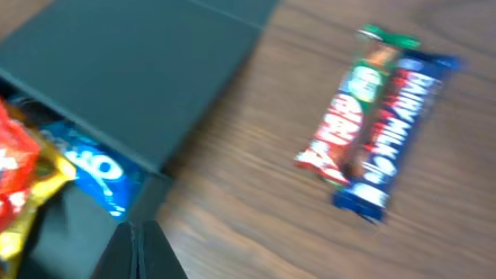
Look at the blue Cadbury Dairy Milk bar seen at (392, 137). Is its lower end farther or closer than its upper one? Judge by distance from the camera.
Closer.
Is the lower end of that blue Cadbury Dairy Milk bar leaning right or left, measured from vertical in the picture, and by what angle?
24° left.
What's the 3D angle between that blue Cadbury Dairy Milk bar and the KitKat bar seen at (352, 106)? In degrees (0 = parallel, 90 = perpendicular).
3°.
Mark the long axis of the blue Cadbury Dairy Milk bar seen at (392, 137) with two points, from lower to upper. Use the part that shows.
(357, 216) and (429, 52)
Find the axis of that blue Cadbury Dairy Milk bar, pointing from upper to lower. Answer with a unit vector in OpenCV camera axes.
(-0.42, 0.89, -0.17)
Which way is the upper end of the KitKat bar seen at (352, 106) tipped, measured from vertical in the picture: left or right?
Right.
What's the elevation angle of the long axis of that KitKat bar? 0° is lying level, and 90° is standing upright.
0°.
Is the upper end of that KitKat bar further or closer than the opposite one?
Further.
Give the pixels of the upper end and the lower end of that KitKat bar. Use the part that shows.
(391, 30) and (316, 175)
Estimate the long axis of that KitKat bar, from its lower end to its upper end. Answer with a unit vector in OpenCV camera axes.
(0.46, -0.88, 0.14)
